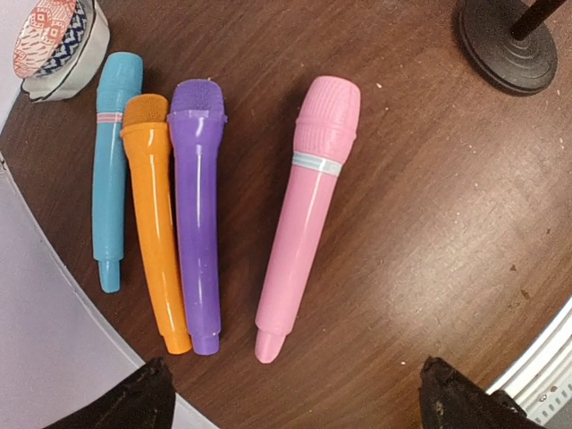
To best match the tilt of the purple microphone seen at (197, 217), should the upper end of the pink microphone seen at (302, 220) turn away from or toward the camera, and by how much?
0 deg

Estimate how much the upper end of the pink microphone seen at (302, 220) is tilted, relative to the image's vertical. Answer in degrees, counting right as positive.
15

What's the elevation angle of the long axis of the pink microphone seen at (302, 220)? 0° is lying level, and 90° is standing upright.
5 deg

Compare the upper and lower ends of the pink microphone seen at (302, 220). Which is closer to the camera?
Upper

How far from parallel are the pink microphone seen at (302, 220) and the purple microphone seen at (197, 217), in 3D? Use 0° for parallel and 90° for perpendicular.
13 deg

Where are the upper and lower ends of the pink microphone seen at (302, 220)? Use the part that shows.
(339, 78) and (263, 362)

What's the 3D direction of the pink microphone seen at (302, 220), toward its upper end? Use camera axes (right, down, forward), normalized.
[0.25, -0.95, -0.18]

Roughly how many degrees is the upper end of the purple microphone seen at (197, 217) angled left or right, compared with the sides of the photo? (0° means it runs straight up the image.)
2 deg left

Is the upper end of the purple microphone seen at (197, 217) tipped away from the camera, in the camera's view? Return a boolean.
False

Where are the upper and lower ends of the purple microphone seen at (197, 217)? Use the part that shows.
(199, 80) and (208, 355)

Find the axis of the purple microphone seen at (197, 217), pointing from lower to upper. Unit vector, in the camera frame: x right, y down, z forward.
[0.02, -0.99, -0.16]

